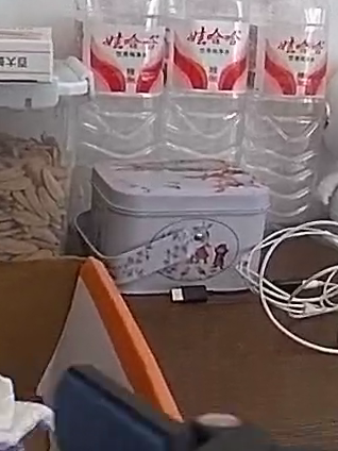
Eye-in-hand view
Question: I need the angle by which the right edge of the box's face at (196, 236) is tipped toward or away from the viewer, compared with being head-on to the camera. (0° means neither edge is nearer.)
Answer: Away by 23°

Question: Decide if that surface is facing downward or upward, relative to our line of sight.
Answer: Down

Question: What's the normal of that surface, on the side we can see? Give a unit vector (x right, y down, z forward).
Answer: (0.36, 0.18, -0.92)

